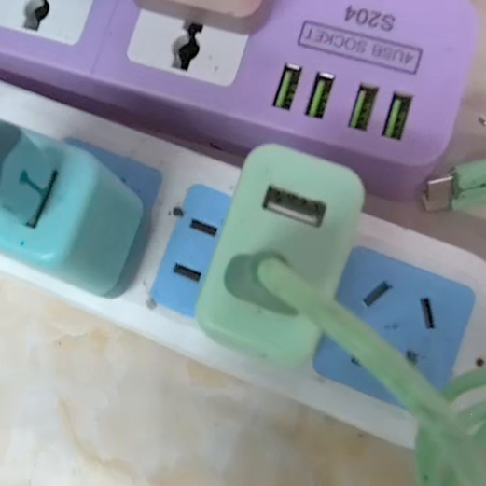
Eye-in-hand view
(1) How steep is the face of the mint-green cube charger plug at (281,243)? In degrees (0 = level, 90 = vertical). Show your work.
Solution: Normal (right, down, forward): x=-0.02, y=-0.18, z=-0.98
Up: x=-0.10, y=-0.20, z=-0.97
Result: 5°.
